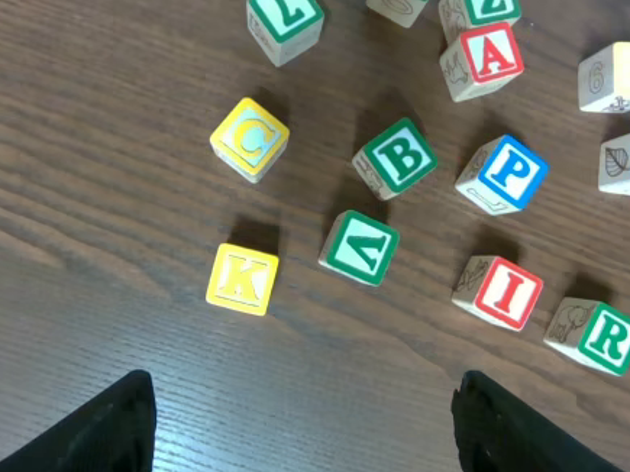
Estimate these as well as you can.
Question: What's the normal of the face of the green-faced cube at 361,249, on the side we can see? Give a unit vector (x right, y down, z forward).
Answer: (0.10, -0.03, -0.99)

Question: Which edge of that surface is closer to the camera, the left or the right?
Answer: Left

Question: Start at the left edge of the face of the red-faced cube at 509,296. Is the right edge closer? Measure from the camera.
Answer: Nope

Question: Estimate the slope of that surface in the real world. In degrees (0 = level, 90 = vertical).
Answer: 1°

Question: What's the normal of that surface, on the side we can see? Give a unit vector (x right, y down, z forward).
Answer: (0.10, -0.04, -0.99)

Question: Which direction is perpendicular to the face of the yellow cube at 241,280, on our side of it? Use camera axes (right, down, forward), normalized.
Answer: (0.10, -0.03, -0.99)

